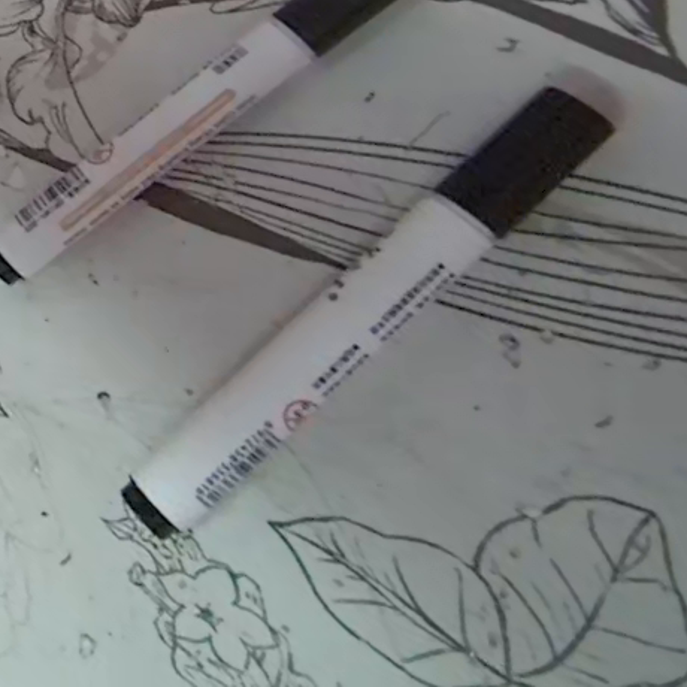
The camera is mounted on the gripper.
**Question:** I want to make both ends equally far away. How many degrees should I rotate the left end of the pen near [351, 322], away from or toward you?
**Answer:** 0°

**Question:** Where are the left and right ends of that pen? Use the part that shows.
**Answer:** [139, 520] and [586, 102]

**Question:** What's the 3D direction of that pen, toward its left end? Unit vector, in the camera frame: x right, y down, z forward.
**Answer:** x=-0.68, y=0.73, z=0.02

